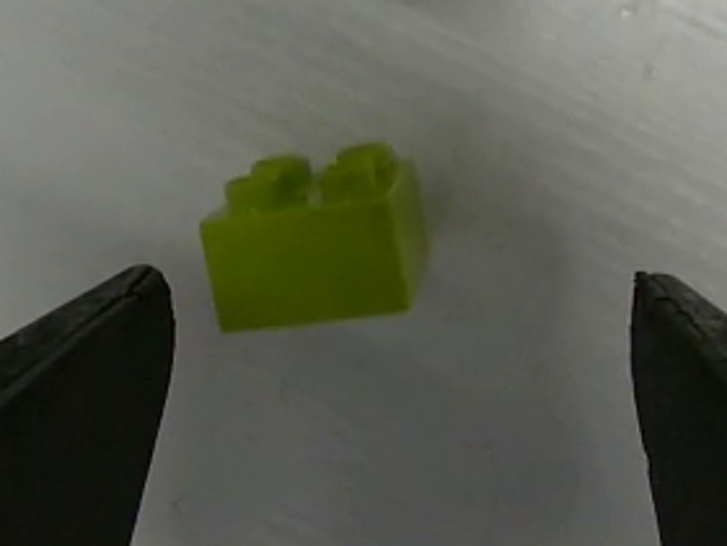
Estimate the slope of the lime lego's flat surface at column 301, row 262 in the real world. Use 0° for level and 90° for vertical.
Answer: 1°
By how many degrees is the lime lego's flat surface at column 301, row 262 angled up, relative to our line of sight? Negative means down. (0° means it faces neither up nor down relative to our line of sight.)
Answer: -16
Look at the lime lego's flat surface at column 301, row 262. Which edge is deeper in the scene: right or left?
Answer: the left edge
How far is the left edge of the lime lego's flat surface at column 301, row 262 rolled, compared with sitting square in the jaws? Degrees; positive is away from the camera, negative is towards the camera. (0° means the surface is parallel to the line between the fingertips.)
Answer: 5
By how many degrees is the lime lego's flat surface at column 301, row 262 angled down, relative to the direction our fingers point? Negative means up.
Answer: -39
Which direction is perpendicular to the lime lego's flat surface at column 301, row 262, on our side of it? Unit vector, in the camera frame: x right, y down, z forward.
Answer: (-0.16, 0.28, -0.94)
